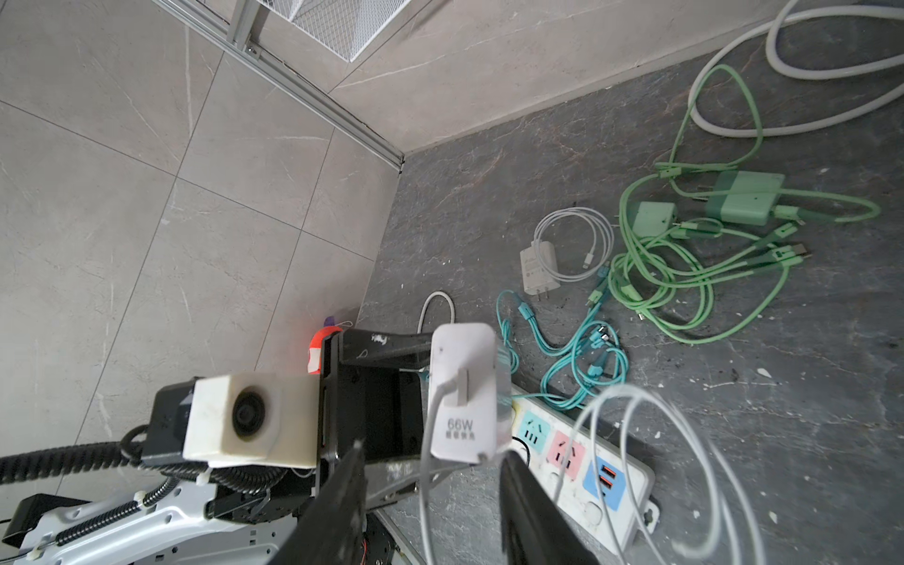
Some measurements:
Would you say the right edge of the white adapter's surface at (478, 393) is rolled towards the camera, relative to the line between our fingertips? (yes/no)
yes

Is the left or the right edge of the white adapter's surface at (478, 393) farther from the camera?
the left edge

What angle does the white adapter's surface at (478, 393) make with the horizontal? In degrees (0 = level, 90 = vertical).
28 degrees

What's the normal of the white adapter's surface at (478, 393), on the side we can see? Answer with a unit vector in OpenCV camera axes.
(-0.26, -0.34, -0.90)

